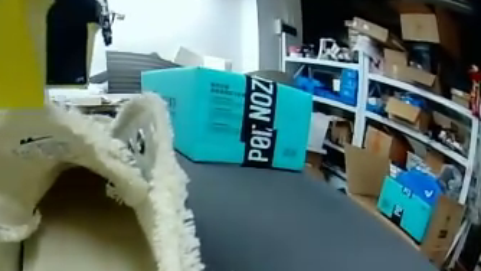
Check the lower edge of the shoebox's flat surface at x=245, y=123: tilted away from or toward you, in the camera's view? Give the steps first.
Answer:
Normal (right, down, forward): (0.50, 0.20, -0.85)
Result: away from me
